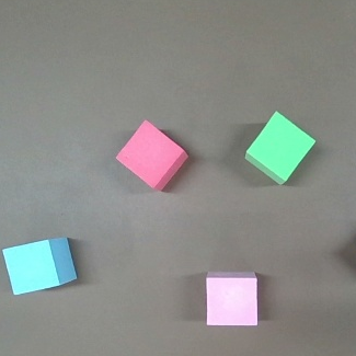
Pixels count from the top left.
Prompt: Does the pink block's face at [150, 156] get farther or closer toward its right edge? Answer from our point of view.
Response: Closer

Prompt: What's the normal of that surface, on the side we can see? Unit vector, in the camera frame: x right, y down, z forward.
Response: x=-0.11, y=-0.10, z=-0.99

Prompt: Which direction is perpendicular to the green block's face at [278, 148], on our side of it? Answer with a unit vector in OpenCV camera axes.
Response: x=-0.09, y=-0.07, z=-0.99

